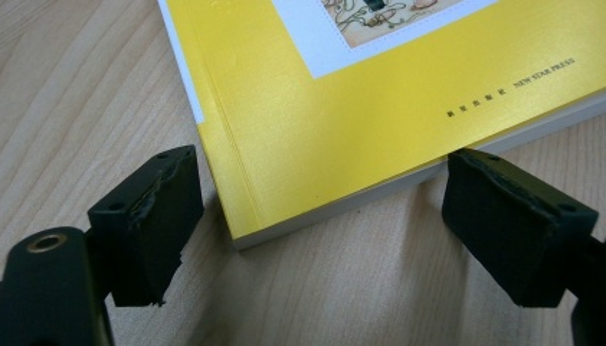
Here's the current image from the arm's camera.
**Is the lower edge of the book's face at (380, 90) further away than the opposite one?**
No.

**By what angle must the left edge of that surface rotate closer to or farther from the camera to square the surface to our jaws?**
Turn it 6° closer to the camera.

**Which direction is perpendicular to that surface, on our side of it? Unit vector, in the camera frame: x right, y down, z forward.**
x=-0.10, y=-0.36, z=-0.93

